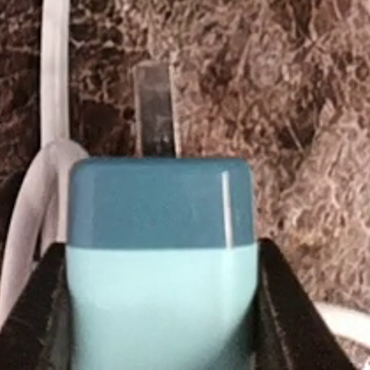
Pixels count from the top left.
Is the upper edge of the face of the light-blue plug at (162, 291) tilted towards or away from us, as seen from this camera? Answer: towards
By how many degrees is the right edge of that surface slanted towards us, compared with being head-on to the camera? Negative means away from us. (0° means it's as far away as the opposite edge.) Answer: 0
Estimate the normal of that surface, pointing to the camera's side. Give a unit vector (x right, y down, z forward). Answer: x=0.03, y=0.17, z=-0.99
